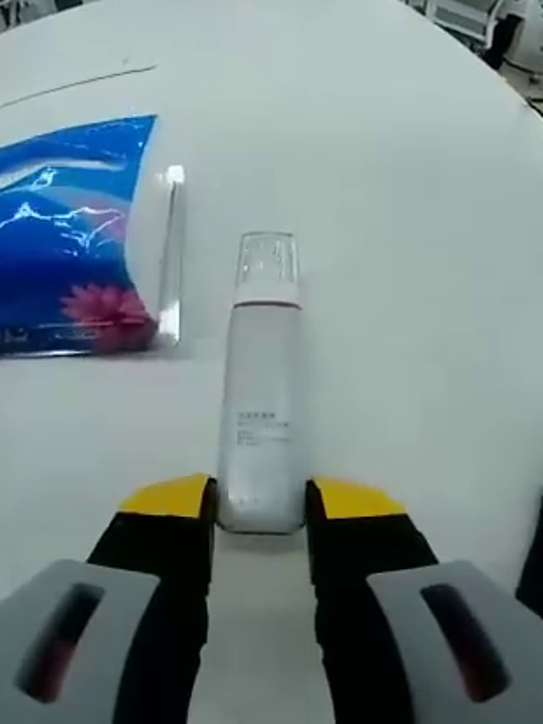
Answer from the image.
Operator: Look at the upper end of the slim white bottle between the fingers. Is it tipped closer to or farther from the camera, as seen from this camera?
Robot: farther
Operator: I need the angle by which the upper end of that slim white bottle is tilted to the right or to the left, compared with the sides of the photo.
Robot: 3° right
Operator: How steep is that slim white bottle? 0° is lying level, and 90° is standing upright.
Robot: 6°
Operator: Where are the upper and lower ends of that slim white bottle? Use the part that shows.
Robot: (269, 232) and (256, 532)
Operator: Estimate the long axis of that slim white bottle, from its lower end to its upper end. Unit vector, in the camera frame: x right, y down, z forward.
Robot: [0.03, -0.88, 0.47]
